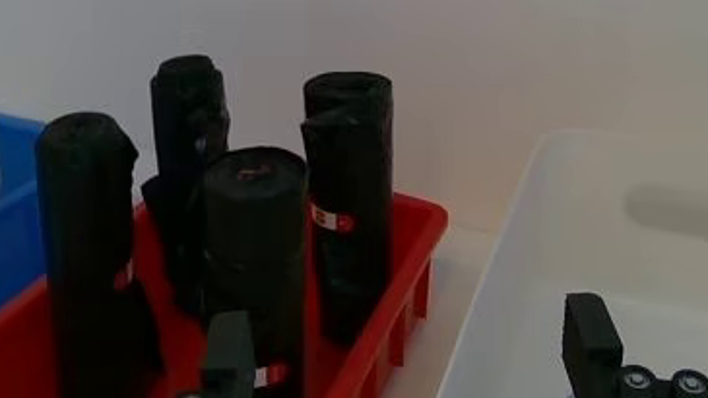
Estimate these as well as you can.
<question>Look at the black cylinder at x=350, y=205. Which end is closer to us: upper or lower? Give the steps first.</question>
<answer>Ends: lower x=353, y=344; upper x=348, y=72
Axis, upper to lower (right, down, forward): (0.01, 0.86, 0.50)
Result: Upper.</answer>
